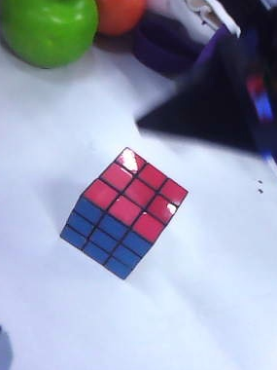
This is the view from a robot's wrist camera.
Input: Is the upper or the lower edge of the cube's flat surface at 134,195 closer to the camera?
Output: The lower edge.
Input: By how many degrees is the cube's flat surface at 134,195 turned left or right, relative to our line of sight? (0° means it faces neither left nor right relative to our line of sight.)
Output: Right by 20°.
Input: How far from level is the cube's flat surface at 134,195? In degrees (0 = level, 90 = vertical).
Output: 6°.
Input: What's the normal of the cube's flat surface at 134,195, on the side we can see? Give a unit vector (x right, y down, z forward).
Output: [0.32, -0.44, -0.84]
